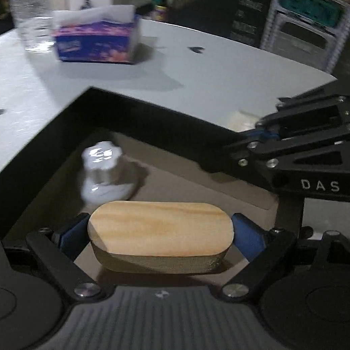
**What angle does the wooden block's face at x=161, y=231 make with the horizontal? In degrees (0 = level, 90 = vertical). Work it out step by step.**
Normal (right, down, forward): [0.05, -0.68, -0.73]
Up: [0.10, -0.58, -0.81]
Result: 7°

